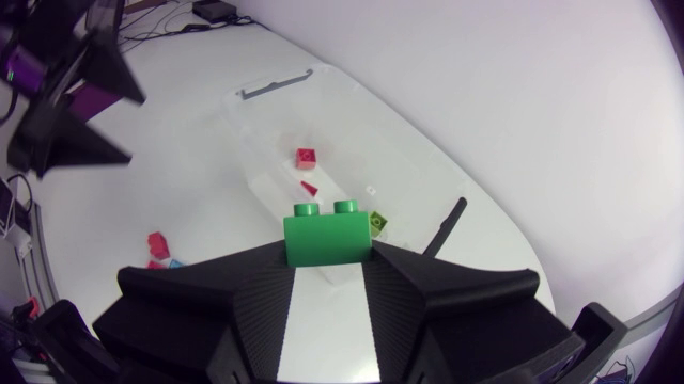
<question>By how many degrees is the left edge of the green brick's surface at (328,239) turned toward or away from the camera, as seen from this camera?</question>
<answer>2° toward.</answer>
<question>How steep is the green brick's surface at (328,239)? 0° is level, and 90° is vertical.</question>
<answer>32°.</answer>
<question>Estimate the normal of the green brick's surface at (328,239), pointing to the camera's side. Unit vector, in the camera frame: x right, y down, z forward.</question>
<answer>(0.08, -0.03, -1.00)</answer>
